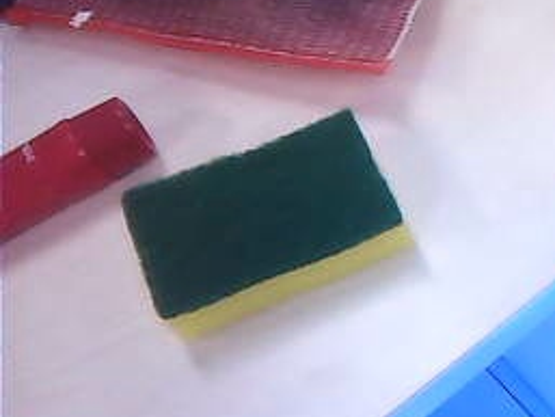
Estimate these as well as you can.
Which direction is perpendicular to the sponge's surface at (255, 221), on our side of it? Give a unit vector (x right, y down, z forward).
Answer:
[-0.27, -0.51, -0.81]
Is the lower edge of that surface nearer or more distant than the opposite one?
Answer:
nearer
